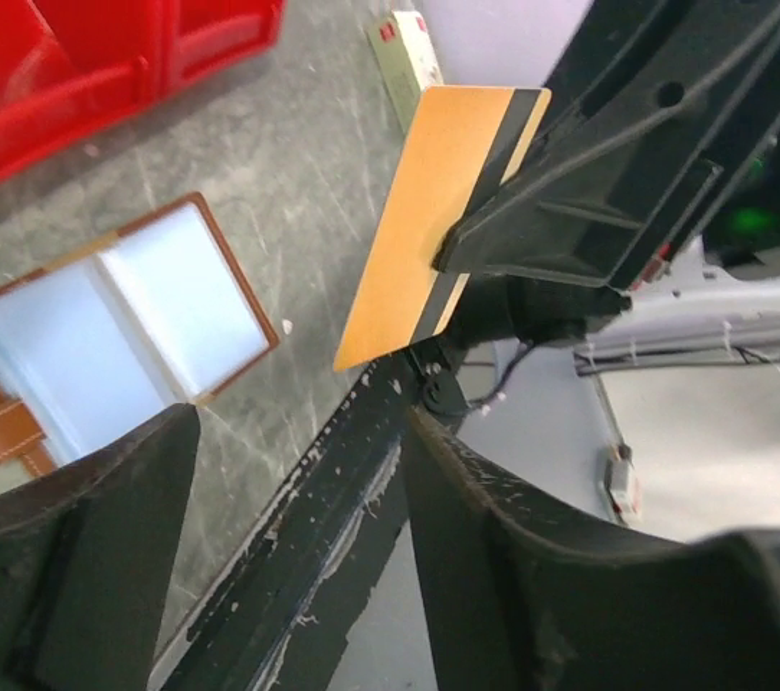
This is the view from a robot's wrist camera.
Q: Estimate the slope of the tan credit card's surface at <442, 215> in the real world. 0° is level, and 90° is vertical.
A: 43 degrees.
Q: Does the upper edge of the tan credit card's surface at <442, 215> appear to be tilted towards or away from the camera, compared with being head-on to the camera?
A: Towards.
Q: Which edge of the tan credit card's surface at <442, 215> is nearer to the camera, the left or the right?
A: Left.
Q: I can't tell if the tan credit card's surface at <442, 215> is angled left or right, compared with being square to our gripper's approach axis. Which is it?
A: Right.
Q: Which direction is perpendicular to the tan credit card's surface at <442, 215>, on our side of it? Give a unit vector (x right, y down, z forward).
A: x=0.65, y=0.57, z=-0.50
